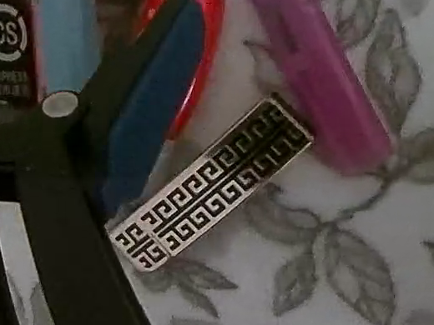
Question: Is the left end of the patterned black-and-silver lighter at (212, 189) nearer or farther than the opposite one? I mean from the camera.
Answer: Farther

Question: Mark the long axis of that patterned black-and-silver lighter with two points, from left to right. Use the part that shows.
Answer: (127, 261) and (294, 113)

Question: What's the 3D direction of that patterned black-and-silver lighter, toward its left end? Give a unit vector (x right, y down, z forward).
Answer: [-0.68, 0.66, 0.31]

